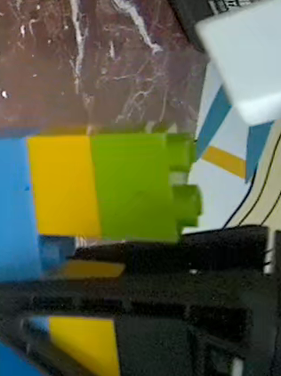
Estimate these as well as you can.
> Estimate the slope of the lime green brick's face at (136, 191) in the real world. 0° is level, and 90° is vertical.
69°.
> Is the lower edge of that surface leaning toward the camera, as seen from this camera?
No.
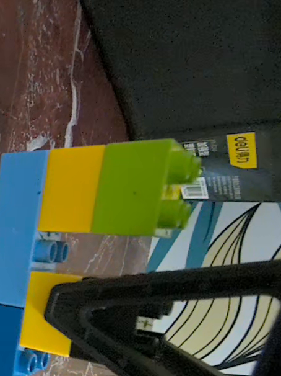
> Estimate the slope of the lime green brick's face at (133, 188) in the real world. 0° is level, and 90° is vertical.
79°.
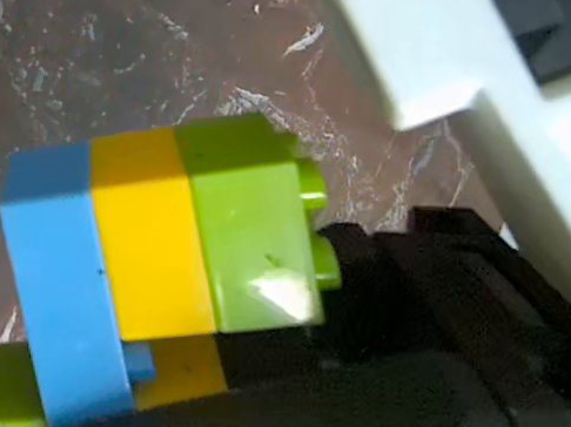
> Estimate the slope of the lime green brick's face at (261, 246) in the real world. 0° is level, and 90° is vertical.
42°.
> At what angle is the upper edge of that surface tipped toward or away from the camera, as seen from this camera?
25° toward the camera.
